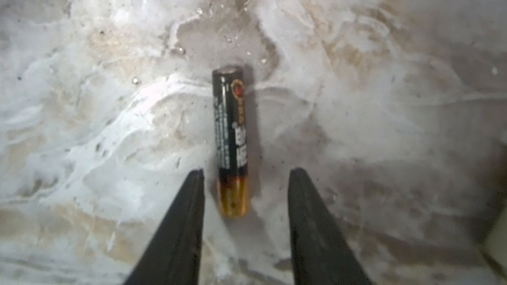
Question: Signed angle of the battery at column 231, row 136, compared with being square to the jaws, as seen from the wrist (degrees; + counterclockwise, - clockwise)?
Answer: 2

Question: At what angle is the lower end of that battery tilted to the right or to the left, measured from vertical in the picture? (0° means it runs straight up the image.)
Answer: to the right by 2 degrees

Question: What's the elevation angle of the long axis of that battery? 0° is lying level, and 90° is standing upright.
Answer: 2 degrees

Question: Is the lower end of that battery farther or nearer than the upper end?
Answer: farther

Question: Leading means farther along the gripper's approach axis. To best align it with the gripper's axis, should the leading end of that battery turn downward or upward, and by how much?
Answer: turn it downward by 66 degrees

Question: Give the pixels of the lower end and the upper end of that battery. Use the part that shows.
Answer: column 234, row 217 and column 228, row 65

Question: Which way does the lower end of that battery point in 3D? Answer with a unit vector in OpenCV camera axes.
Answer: [0.04, 0.91, 0.42]

